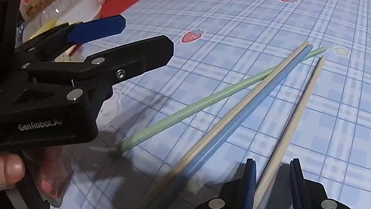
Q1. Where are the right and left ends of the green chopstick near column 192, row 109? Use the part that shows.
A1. column 277, row 69 and column 111, row 153

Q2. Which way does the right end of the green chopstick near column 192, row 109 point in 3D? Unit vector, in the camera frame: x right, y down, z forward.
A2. [0.90, -0.44, 0.01]

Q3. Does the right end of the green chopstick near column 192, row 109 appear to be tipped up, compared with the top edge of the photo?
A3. yes

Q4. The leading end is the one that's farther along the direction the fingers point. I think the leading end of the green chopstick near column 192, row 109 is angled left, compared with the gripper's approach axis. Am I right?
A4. no

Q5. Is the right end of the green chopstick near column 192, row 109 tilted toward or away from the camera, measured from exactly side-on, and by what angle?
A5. 2° away from the camera

